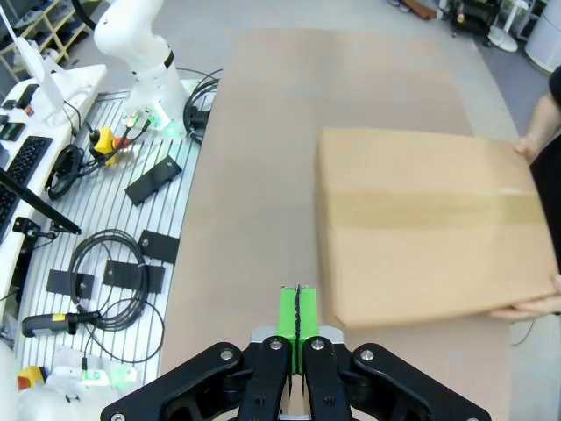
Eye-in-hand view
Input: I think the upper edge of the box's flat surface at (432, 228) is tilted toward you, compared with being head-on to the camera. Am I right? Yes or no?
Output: No.
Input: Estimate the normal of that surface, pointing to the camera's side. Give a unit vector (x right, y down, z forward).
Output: x=0.01, y=-0.41, z=-0.91
